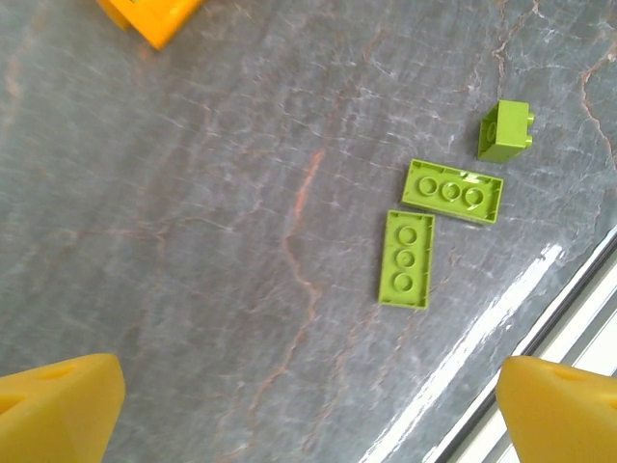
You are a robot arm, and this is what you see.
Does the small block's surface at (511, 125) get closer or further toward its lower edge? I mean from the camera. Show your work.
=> Normal (right, down, forward): (-0.07, -0.15, -0.99)
Result: Closer.
